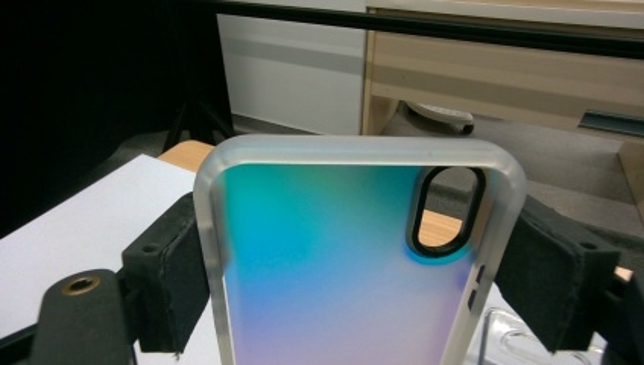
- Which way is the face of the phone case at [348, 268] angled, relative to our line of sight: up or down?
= down
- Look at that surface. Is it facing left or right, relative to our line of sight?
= right
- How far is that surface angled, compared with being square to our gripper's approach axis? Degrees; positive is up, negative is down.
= -8
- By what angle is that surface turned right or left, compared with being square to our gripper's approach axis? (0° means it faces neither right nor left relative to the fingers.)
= 4° right
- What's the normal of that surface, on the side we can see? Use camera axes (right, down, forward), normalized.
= [0.07, 0.44, -0.90]
